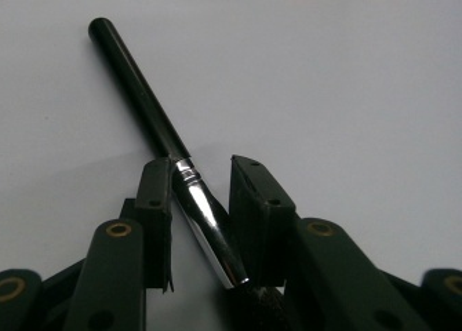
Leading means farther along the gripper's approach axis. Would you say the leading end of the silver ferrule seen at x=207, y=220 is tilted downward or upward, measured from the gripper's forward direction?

upward

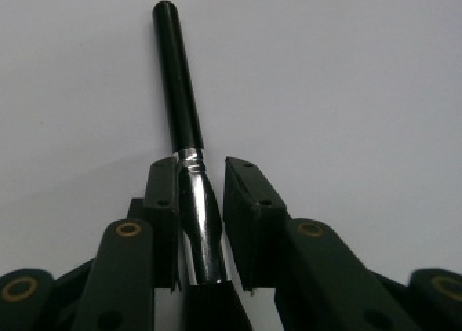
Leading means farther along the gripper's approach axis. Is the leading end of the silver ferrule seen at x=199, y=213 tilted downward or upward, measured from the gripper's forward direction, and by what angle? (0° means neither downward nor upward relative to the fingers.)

56° upward

